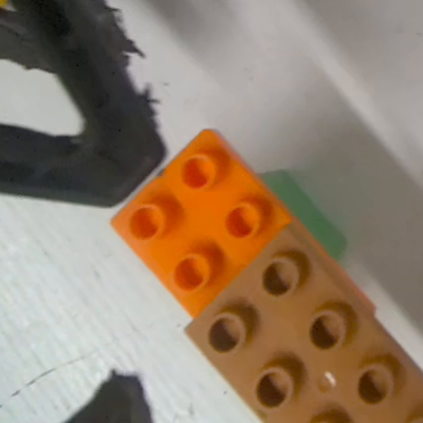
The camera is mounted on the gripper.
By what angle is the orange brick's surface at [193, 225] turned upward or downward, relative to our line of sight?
5° down
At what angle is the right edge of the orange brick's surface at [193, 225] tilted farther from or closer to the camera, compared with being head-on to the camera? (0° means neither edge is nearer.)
17° closer
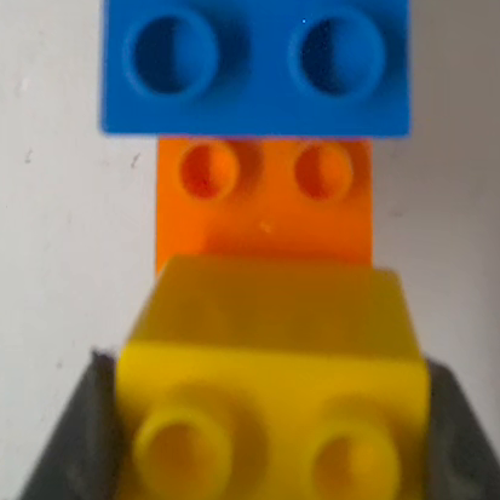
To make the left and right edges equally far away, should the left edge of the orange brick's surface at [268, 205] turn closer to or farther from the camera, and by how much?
Turn it 2° closer to the camera
